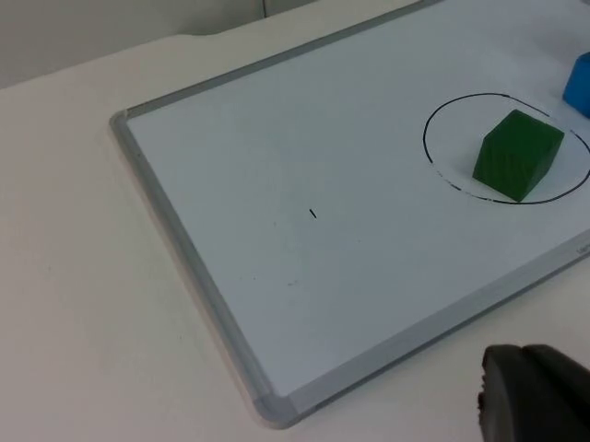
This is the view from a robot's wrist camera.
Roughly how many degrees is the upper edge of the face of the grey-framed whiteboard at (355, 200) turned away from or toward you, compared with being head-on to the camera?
43° away from me
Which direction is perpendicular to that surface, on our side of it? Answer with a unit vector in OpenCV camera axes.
[-0.06, -0.65, -0.76]
